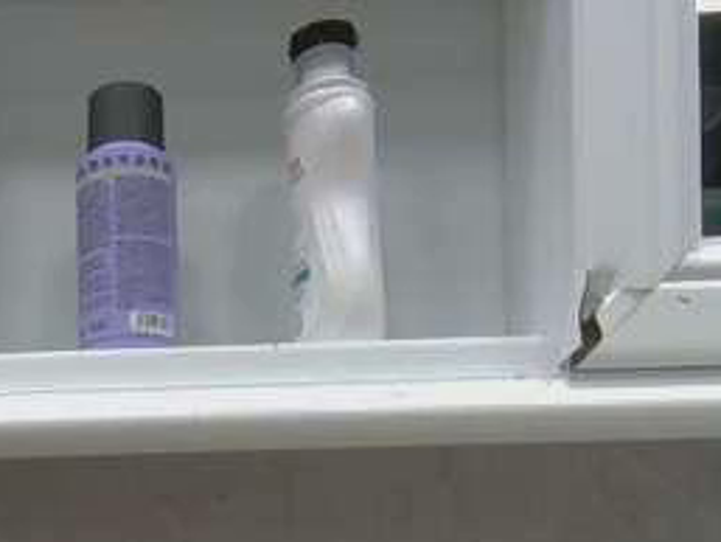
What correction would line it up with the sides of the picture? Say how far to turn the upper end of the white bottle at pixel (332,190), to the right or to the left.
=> Turn it to the right by 3 deg.
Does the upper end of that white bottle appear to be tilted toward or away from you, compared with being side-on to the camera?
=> Away from me.
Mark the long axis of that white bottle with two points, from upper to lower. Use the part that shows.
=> (324,21) and (340,343)
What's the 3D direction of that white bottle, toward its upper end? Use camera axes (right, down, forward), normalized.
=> (-0.08, -0.93, 0.36)
